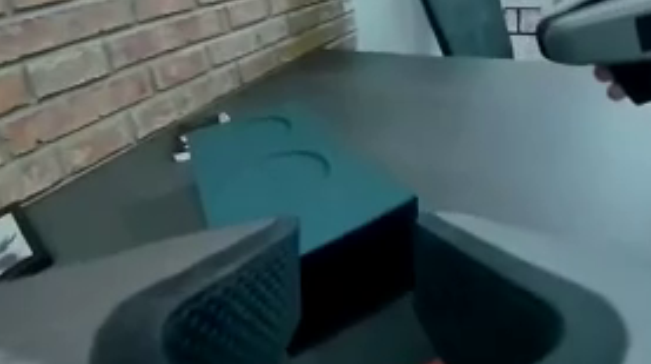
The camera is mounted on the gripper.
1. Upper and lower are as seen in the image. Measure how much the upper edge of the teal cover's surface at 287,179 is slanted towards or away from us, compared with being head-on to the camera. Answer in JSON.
{"direction": "away", "degrees": 52}
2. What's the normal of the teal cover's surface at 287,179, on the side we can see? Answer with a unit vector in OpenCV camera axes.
[-0.12, -0.78, -0.62]
